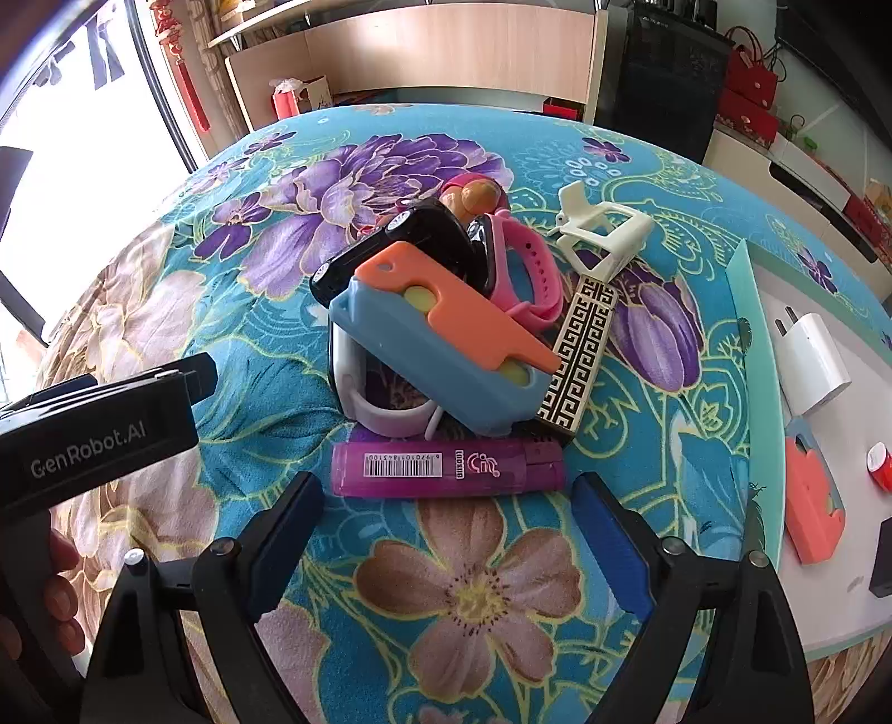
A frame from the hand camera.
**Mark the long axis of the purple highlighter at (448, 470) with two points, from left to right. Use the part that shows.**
(331, 470) and (564, 464)

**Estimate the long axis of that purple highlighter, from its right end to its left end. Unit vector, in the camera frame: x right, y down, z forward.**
(-1.00, 0.02, -0.01)

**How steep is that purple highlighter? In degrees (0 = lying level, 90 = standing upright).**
2 degrees.

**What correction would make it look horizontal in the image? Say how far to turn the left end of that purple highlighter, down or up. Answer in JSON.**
{"turn": "up", "degrees": 1}

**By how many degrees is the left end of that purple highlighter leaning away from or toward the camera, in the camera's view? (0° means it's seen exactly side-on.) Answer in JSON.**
{"direction": "none", "degrees": 0}

